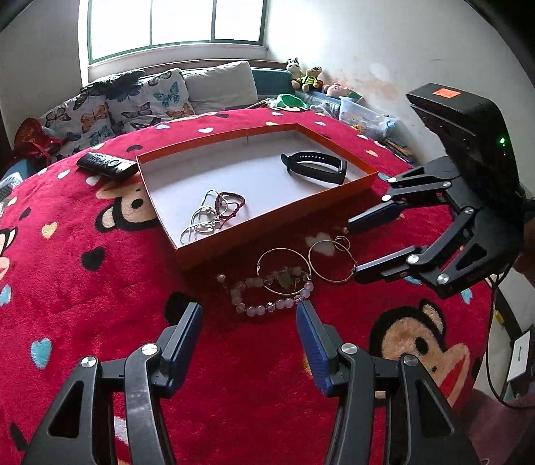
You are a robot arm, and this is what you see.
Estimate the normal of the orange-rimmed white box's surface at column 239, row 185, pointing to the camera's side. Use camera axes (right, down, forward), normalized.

[0.13, -0.67, -0.73]

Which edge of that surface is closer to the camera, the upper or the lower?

lower

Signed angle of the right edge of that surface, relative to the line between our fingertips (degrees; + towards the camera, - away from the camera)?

-3

